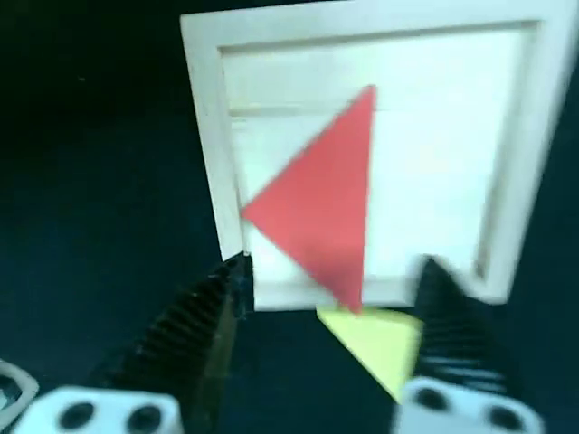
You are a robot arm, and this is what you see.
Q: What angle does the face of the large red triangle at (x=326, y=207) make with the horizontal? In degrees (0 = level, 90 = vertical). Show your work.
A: Normal (right, down, forward): x=-0.02, y=0.47, z=-0.88
Up: x=-0.01, y=0.49, z=-0.87
Result: 1°
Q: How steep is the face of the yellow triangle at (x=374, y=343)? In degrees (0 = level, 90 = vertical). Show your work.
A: Normal (right, down, forward): x=-0.02, y=0.47, z=-0.88
Up: x=-0.01, y=0.49, z=-0.87
Result: 1°
